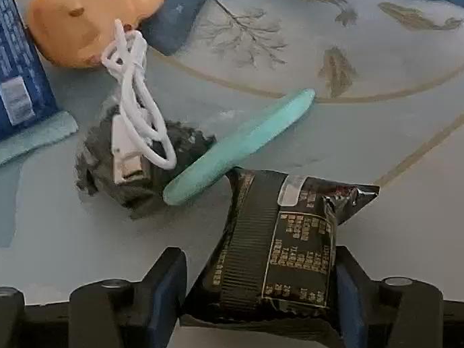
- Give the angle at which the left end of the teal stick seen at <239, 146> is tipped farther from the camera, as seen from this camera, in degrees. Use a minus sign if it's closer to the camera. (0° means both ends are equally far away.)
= -28
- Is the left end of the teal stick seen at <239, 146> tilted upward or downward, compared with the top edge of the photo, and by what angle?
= 36 degrees down.
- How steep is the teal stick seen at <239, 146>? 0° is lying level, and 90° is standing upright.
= 1 degree.
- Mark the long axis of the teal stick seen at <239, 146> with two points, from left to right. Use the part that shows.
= <163, 201> and <314, 91>
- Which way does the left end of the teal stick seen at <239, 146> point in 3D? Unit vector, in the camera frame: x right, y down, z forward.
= x=-0.73, y=0.55, z=-0.41
